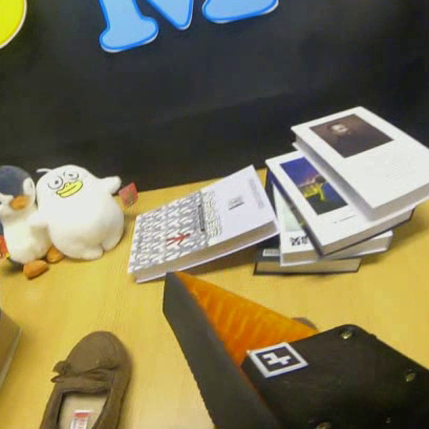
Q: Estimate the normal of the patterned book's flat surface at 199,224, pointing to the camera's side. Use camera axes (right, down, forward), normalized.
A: x=-0.41, y=-0.69, z=-0.60
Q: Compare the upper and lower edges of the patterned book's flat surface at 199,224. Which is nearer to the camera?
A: the lower edge
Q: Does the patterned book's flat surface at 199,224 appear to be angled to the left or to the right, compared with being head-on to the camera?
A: to the left
